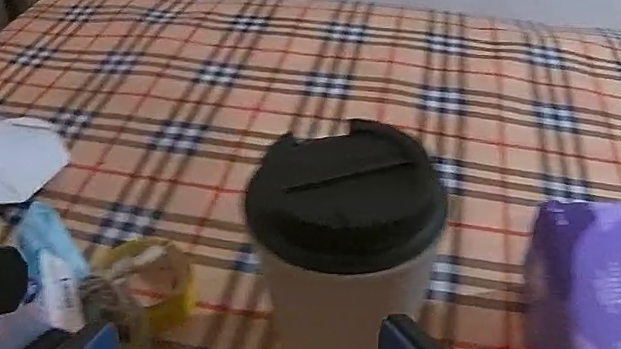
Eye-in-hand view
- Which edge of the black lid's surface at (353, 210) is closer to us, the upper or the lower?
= The lower edge
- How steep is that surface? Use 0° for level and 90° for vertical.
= 6°
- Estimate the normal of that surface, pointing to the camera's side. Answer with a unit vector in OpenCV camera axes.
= (-0.03, -0.82, -0.57)
